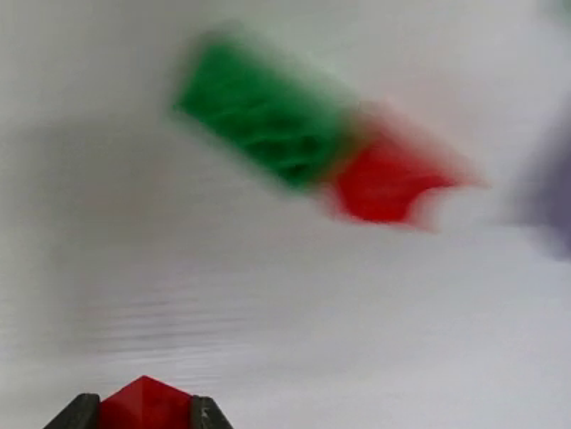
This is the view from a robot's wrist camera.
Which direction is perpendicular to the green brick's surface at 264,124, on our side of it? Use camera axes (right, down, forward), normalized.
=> x=-0.08, y=0.45, z=-0.89
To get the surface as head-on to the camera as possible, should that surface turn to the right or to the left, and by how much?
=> Turn it 7 degrees to the right.
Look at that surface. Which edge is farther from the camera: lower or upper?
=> The lower edge.
